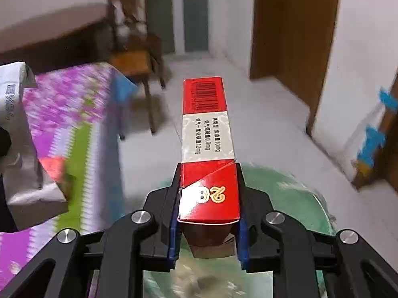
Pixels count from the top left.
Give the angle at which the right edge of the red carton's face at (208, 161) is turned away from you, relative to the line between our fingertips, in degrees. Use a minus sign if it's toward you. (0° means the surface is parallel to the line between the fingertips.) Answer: 1
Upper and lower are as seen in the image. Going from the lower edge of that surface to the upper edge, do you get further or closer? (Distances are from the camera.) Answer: further
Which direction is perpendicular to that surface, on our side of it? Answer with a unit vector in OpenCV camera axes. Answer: (-0.01, -0.64, -0.77)
